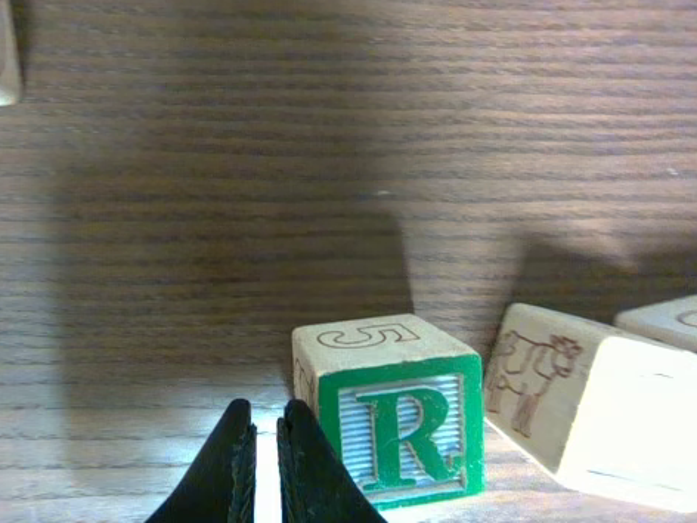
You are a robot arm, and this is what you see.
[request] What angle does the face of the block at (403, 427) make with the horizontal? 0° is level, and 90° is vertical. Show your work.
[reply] Normal (right, down, forward): x=0.26, y=0.07, z=-0.96
Up: x=0.26, y=0.12, z=-0.96
Result: 3 degrees
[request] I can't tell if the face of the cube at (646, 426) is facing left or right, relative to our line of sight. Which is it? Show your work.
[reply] Normal (right, down, forward): x=0.25, y=0.09, z=-0.96
Result: Right
